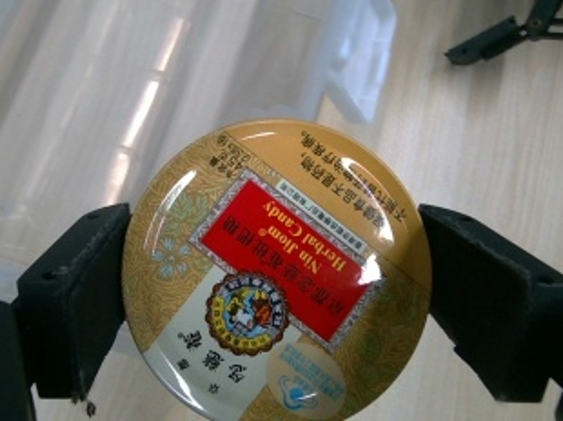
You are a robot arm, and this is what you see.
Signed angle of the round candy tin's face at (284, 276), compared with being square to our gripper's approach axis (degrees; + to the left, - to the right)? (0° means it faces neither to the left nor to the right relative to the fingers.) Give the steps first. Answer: Normal (right, down, forward): [0.15, -0.04, -0.99]
Fingers: [-0.10, -0.32, 0.94]
Result: -2
